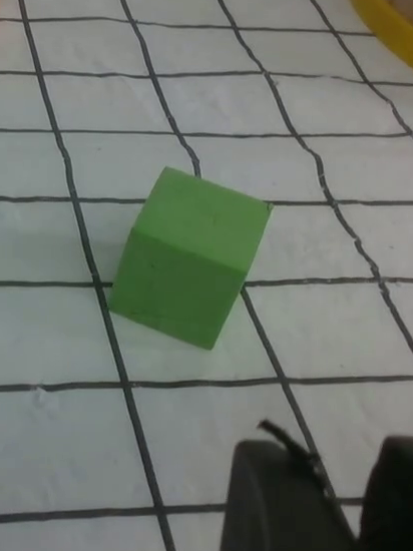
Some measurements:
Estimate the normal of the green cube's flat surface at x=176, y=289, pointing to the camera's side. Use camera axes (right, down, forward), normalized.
x=-0.21, y=0.60, z=-0.77
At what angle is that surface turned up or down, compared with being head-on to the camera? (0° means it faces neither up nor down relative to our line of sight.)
39° down
